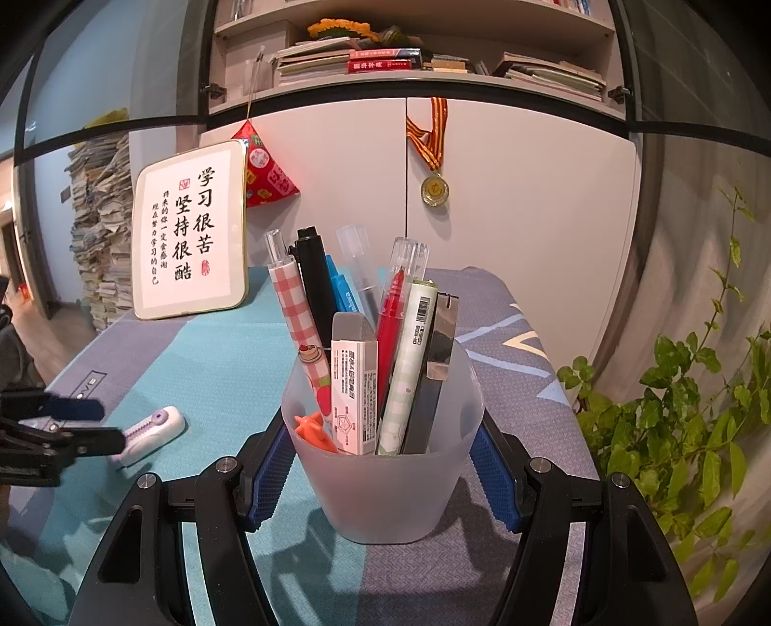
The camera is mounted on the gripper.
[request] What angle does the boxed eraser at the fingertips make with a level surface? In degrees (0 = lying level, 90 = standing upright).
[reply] 60°
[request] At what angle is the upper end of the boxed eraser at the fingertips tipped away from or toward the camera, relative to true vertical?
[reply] Away from the camera by 29°
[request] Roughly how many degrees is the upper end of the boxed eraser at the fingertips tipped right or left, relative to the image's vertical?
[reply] 0°
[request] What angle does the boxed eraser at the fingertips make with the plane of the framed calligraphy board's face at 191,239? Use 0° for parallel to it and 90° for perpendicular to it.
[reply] 3°
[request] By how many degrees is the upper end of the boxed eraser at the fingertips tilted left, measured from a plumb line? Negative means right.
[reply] -6
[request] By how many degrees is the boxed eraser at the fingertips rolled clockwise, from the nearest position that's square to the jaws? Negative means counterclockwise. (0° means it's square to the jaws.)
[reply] 0
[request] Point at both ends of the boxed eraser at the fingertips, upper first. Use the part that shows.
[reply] 354,312 and 355,455
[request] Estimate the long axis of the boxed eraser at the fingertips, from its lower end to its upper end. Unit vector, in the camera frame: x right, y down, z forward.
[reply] x=0.01, y=-1.00, z=0.01
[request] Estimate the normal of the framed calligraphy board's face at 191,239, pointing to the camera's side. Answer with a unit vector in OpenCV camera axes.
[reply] x=0.16, y=0.05, z=-0.99
